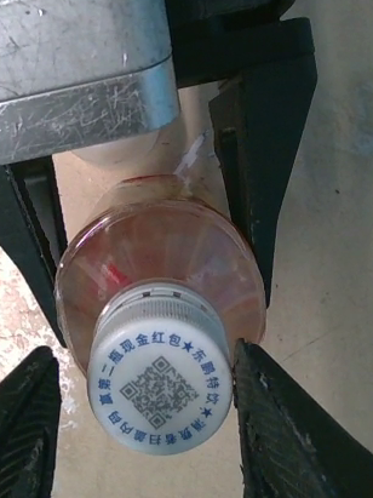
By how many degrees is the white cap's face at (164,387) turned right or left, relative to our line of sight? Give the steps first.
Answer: Normal (right, down, forward): x=0.06, y=0.23, z=-0.97
Result: right by 1 deg
